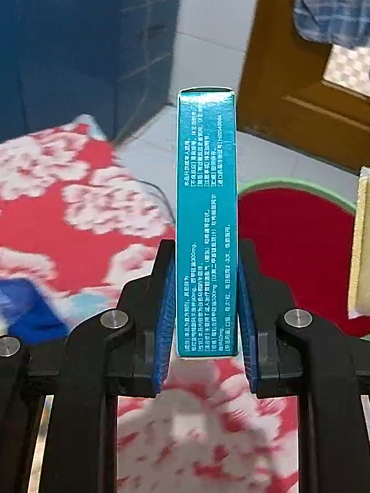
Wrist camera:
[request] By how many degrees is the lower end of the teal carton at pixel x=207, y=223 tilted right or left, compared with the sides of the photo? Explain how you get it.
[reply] Ends: lower x=207, y=357; upper x=207, y=87
Result: 0 degrees
